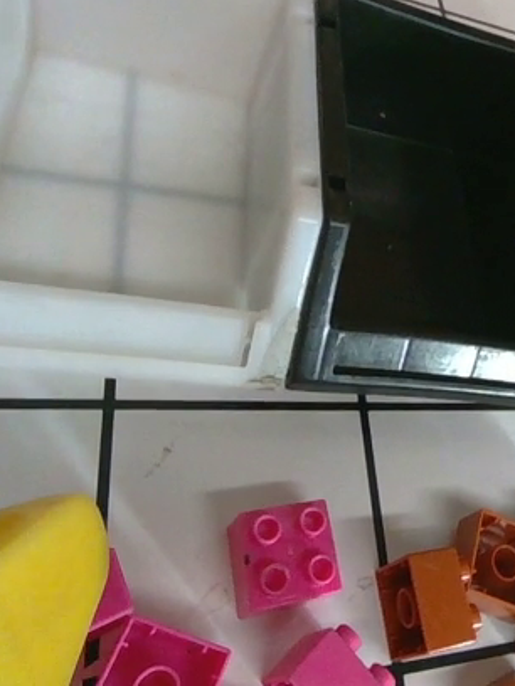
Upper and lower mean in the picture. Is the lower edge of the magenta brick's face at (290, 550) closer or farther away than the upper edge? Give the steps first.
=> Normal (right, down, forward): [0.17, -0.41, -0.90]
Result: closer
